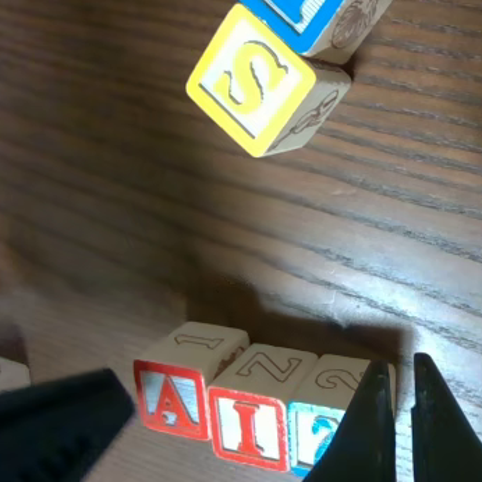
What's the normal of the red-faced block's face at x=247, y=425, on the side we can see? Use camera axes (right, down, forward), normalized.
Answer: [-0.52, 0.25, -0.82]
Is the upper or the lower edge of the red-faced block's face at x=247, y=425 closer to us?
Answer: upper
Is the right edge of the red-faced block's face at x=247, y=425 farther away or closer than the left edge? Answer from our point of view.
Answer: closer
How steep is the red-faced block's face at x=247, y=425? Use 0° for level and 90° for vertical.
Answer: 2 degrees
